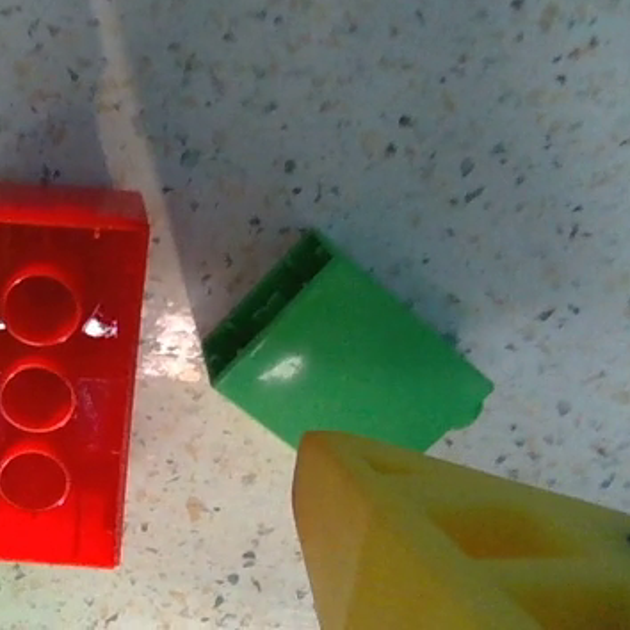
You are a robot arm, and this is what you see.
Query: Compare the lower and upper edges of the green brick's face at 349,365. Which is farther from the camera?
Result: The lower edge
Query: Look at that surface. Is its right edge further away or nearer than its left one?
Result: Further away
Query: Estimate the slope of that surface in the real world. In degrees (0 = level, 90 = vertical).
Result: 0 degrees
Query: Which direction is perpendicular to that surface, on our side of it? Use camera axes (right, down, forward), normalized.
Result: x=0.26, y=0.41, z=-0.88
